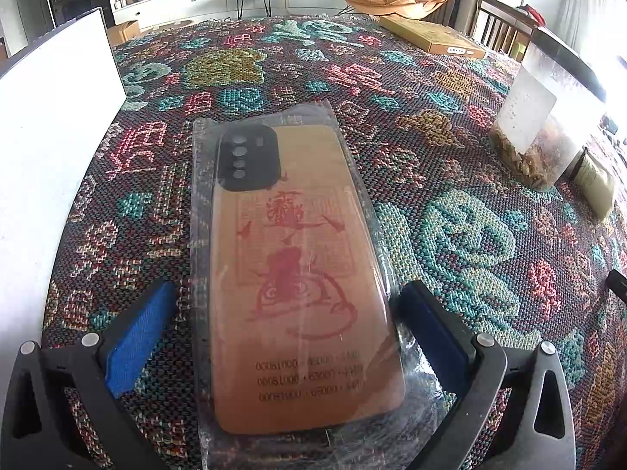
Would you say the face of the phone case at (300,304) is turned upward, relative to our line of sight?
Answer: yes
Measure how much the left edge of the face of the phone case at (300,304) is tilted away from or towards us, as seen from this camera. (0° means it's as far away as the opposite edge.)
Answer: towards by 2 deg
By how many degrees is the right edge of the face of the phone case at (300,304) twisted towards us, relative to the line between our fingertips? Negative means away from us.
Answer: 2
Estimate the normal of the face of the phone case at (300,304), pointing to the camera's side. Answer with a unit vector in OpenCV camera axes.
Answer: (0.07, -0.52, -0.85)
